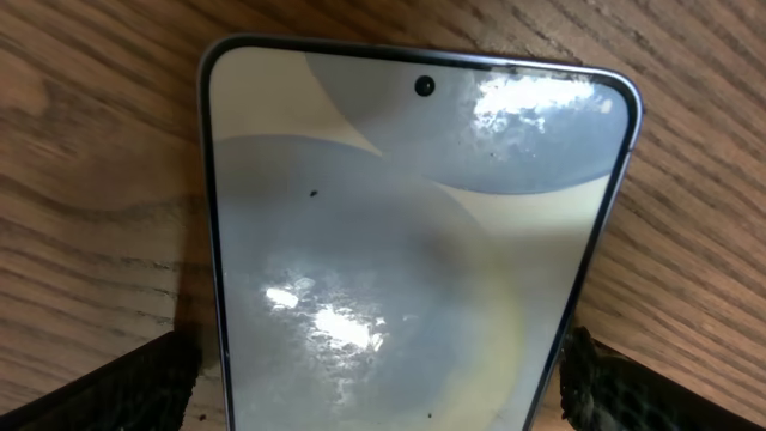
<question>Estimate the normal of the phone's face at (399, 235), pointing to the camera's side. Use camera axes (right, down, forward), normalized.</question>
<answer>x=-0.02, y=0.39, z=-0.92</answer>
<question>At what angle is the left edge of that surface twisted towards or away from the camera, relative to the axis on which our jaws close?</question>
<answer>away by 1 degree</answer>
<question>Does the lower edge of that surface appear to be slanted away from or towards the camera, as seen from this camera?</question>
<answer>away</answer>
